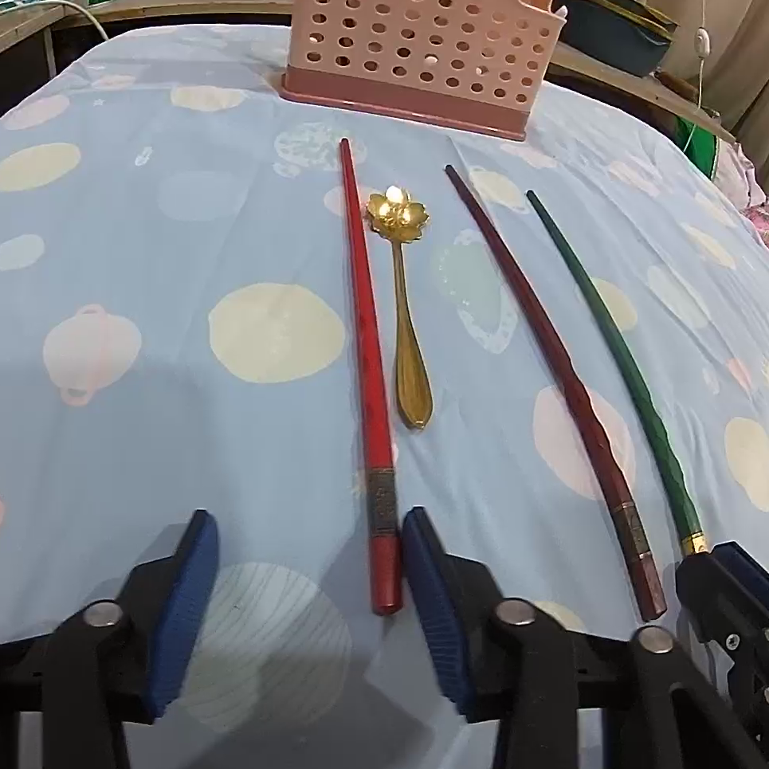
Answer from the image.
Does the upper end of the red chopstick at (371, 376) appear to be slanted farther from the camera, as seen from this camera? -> yes
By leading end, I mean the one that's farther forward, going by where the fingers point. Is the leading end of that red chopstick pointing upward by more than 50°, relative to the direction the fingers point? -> no
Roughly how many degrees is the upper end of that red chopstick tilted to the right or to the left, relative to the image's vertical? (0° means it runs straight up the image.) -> left by 5°
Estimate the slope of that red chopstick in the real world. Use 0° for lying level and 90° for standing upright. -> 0°
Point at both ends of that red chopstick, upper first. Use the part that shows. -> (344, 138) and (388, 615)
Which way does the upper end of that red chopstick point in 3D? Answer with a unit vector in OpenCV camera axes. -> (-0.09, -0.81, 0.57)
